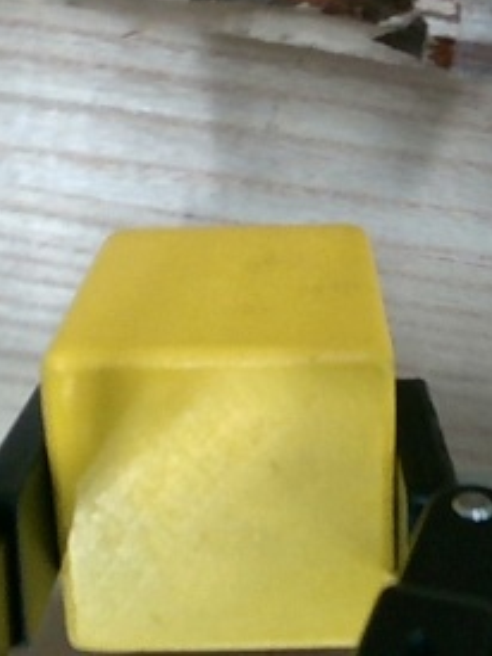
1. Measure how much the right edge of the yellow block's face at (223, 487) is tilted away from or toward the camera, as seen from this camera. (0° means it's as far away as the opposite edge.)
5 degrees toward the camera.
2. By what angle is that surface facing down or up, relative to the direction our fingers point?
3 degrees down.
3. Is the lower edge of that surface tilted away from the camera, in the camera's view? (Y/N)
Y
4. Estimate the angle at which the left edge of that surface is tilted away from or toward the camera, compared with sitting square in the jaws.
1 degree away from the camera.
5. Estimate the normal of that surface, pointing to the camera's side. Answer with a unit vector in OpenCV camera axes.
[-0.06, 0.40, -0.91]
